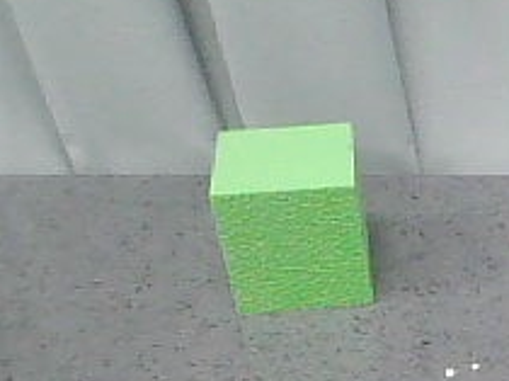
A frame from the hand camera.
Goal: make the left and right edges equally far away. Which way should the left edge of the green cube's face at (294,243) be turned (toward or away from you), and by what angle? turn it toward me by 2°
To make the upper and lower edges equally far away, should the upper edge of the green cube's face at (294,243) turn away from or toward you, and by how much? turn it away from me by 31°
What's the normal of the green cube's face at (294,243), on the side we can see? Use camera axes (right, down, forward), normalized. (-0.06, 0.48, -0.88)
